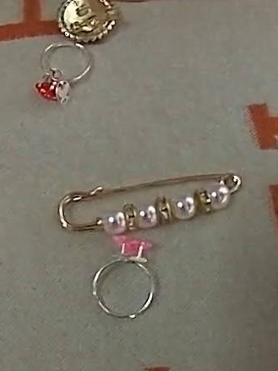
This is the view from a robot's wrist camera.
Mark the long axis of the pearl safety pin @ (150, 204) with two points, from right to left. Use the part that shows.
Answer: (243, 190) and (58, 219)
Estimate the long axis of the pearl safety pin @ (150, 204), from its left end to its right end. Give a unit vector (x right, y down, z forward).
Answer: [0.99, -0.15, 0.05]
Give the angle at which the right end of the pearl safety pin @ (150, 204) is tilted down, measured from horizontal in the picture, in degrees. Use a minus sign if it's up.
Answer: -9
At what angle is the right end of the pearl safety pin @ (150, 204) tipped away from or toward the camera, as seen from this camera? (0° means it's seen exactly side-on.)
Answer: Away by 4°.
